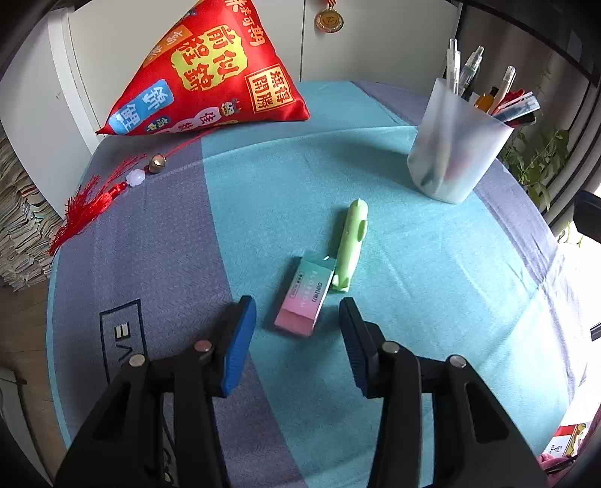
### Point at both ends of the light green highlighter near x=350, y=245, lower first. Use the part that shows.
x=339, y=292 and x=360, y=199

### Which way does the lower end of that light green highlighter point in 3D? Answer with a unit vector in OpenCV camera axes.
x=-0.29, y=0.86, z=-0.42

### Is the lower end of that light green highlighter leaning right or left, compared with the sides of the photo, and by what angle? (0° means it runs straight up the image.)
Left by 13°

